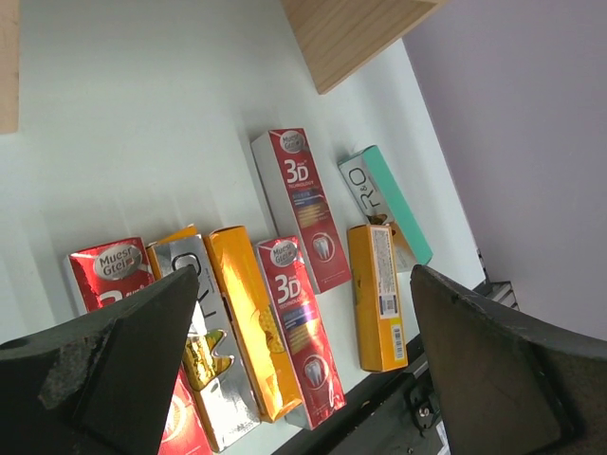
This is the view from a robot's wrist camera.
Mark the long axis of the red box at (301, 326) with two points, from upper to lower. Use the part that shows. (274, 239) and (331, 423)
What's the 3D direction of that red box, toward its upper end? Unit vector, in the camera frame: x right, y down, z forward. x=-0.29, y=-0.95, z=0.05
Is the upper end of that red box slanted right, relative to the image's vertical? no
